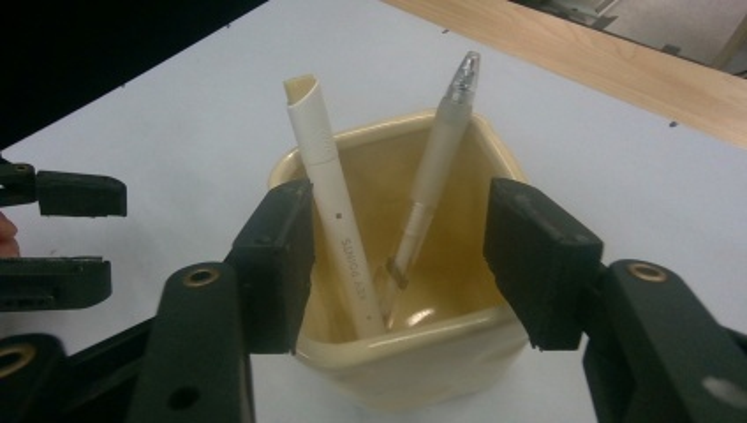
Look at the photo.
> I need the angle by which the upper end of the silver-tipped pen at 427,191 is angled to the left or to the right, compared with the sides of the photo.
right by 19°
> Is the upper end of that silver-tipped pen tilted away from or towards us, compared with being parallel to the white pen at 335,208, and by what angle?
towards by 3°
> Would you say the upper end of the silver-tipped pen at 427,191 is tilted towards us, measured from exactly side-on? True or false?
true
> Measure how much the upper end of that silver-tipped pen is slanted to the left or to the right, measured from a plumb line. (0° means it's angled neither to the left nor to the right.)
right by 21°
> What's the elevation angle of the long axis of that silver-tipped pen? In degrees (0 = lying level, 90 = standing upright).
57°
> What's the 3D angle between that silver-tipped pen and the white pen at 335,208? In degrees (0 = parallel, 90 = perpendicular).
27°
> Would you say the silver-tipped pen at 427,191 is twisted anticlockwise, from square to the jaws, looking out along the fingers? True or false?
false
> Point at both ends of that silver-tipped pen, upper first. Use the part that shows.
474,52 and 382,322
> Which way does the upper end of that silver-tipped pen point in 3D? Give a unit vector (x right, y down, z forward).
(0.23, -0.84, -0.49)
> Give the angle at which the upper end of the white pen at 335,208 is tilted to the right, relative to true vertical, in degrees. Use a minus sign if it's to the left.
5
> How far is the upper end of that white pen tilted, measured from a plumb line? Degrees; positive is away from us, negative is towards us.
32
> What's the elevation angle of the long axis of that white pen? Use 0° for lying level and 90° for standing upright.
57°
